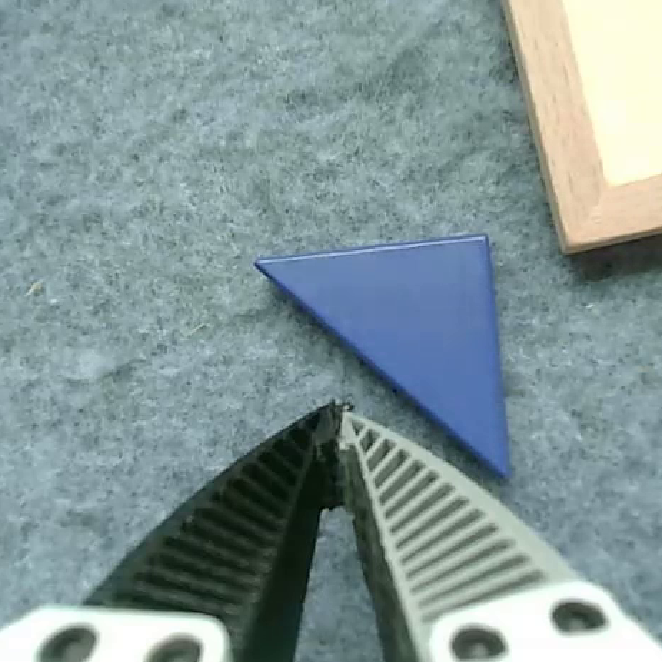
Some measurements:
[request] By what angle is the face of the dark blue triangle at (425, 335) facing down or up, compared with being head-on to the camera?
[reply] 4 deg up.
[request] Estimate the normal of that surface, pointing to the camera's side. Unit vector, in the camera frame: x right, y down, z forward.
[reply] x=-0.20, y=-0.07, z=-0.98
